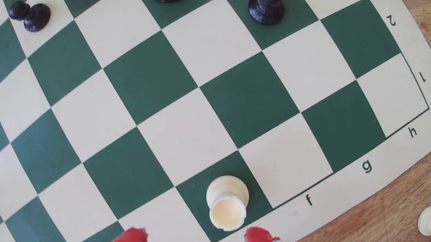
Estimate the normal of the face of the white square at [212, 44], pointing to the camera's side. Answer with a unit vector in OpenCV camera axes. x=-0.02, y=0.04, z=-1.00
